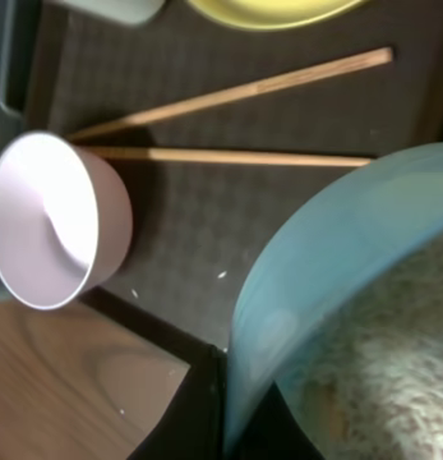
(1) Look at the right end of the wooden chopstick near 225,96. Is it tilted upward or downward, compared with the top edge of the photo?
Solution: Upward.
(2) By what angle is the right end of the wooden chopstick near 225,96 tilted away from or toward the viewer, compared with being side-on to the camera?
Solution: Toward the viewer by 31 degrees.
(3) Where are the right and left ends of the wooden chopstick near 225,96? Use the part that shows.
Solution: 392,53 and 68,138
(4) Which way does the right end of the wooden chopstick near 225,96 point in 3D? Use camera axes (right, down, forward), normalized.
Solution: x=0.86, y=-0.07, z=-0.51
